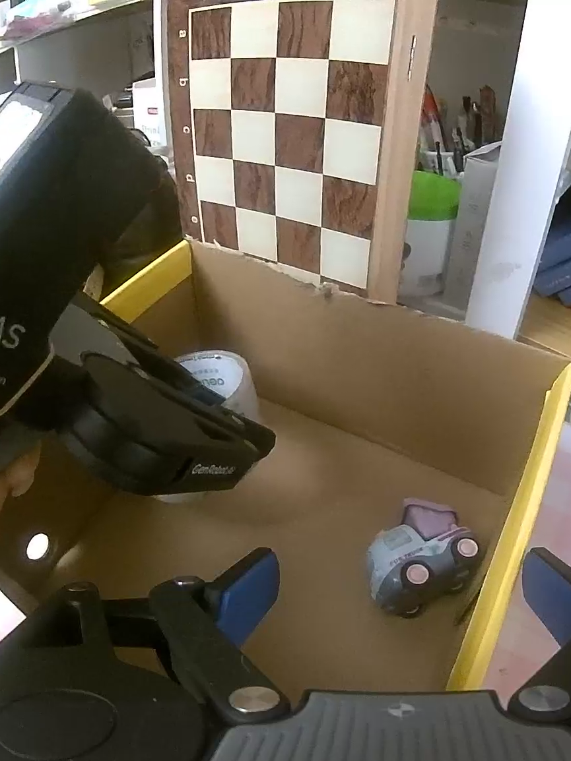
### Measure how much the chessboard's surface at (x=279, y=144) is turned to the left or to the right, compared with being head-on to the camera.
left by 38 deg

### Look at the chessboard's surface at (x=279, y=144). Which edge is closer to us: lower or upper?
upper

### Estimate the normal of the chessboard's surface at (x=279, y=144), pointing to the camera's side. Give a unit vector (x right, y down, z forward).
(-0.57, 0.58, -0.58)

